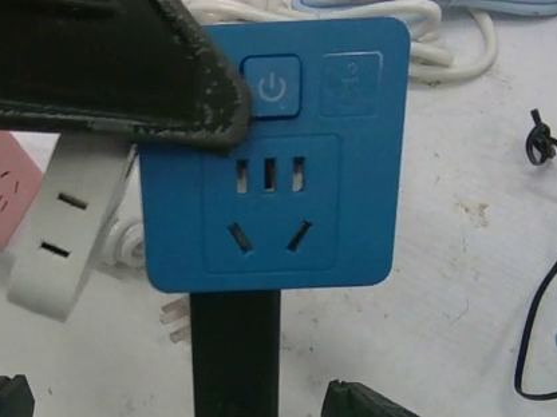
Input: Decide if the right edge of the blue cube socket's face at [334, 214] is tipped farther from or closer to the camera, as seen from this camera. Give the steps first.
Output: Normal (right, down, forward): (0.09, 0.18, -0.98)
Result: farther from the camera
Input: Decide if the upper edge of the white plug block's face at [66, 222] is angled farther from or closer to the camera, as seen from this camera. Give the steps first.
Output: Normal (right, down, forward): (0.02, 0.13, -0.99)
Result: closer to the camera
